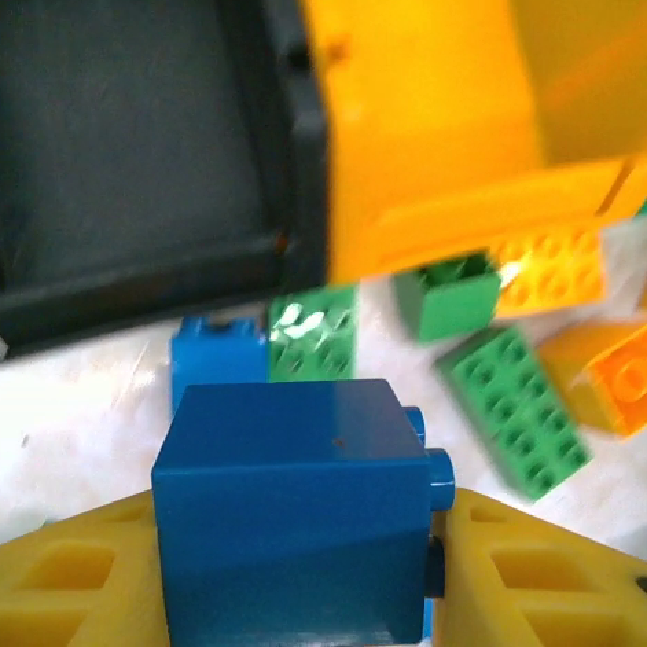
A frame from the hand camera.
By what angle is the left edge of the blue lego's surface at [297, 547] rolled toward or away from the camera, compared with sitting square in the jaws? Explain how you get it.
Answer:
Normal (right, down, forward): [0.09, 0.26, -0.96]
Line between the fingertips: [1.00, 0.01, 0.04]
Result: Toward by 3 deg
